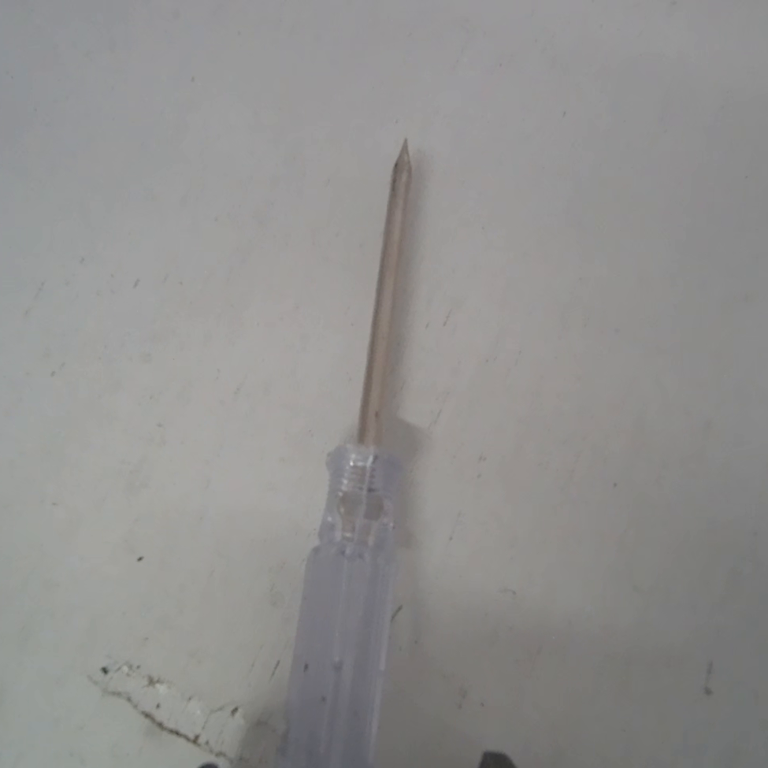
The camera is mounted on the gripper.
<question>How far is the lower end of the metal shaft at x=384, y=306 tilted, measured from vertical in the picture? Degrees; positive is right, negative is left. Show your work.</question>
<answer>Ends: lower x=367, y=445; upper x=404, y=142
Result: -7</answer>
